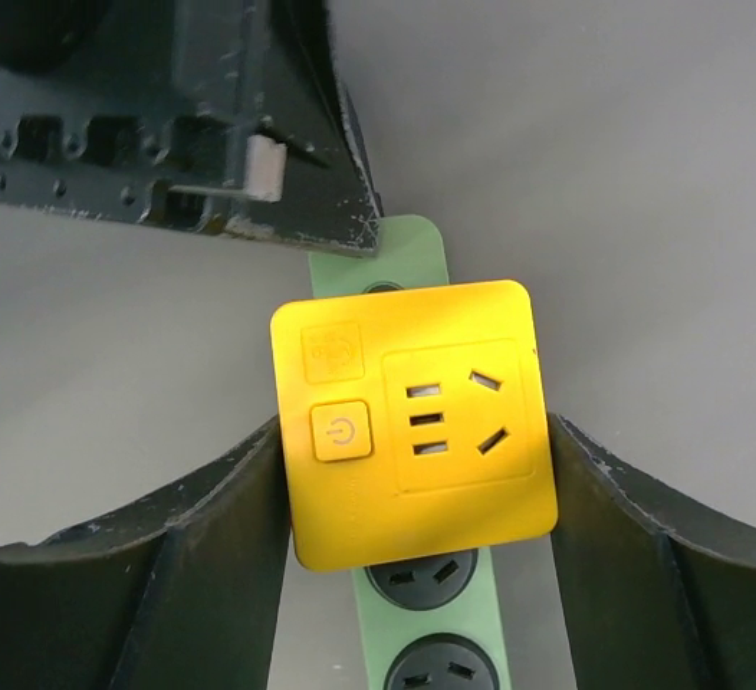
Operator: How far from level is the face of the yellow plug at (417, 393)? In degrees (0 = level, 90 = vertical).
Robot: 1°
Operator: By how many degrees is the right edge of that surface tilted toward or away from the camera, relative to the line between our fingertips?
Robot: 4° away
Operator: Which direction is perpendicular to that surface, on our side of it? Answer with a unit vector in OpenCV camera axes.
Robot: x=-0.01, y=-0.09, z=-1.00
